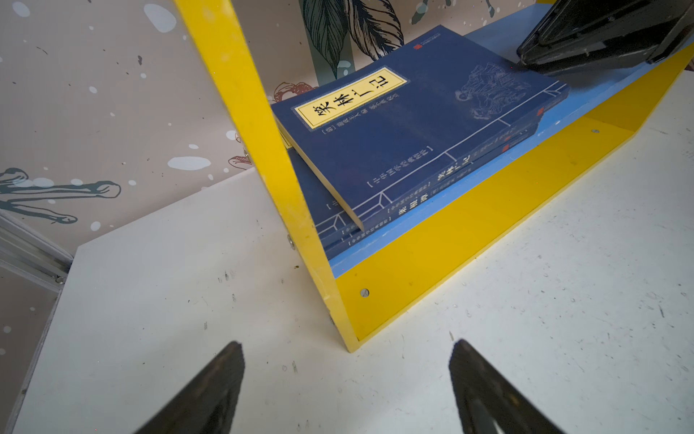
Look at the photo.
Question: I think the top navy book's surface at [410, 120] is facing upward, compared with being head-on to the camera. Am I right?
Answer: yes

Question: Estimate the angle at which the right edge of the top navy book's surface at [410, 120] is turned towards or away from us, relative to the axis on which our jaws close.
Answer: 6° towards us

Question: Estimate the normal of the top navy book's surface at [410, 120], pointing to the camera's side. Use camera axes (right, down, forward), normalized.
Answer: (-0.09, -0.53, -0.84)

